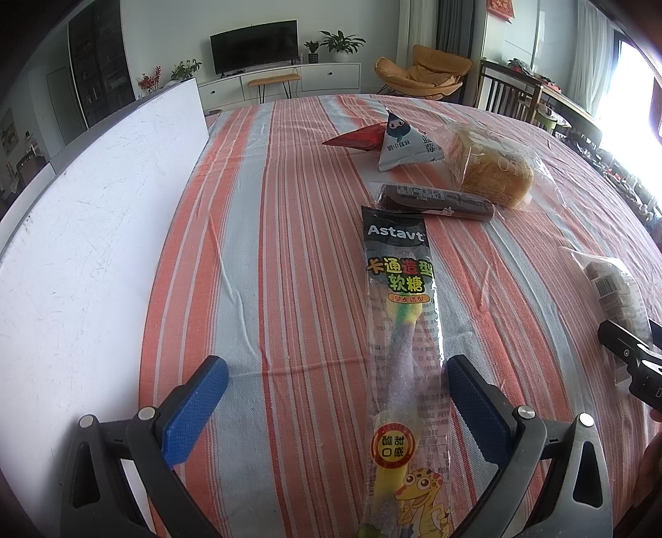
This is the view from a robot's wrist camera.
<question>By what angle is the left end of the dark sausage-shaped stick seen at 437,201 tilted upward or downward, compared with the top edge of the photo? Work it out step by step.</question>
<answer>Ends: left 379,195; right 494,211
Result: up by 8°</answer>
